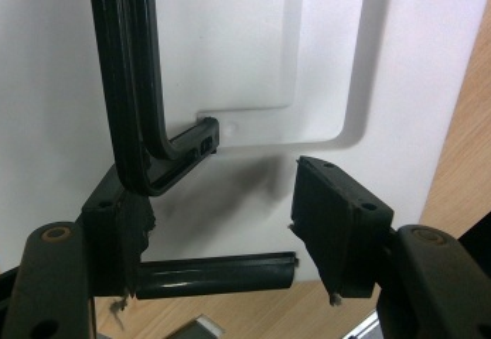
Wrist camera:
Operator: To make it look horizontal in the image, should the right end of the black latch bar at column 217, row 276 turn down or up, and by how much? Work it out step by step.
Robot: Ends: right column 298, row 269; left column 137, row 283
Result: turn it 5 degrees down
